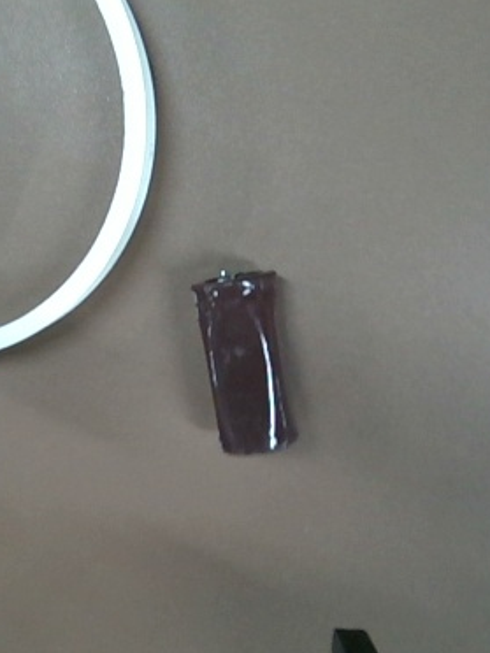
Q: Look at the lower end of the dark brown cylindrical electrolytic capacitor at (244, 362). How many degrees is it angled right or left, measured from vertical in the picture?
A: right by 7 deg
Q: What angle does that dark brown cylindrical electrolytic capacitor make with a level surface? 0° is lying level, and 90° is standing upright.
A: 1 deg
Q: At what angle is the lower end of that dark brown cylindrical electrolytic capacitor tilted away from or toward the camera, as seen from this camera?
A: away by 11 deg
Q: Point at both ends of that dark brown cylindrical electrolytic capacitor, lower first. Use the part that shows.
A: (256, 453) and (233, 271)
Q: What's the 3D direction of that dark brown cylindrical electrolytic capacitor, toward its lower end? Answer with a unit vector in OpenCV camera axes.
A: x=0.13, y=0.98, z=0.13
